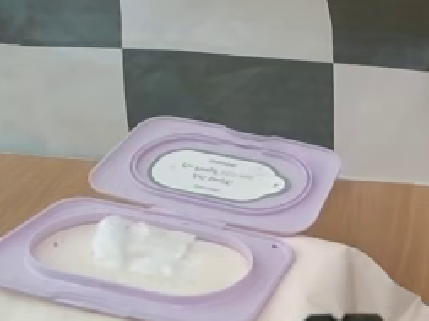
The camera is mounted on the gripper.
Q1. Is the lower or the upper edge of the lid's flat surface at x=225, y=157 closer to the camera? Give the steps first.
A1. Normal (right, down, forward): (-0.05, -0.83, -0.56)
Result: lower

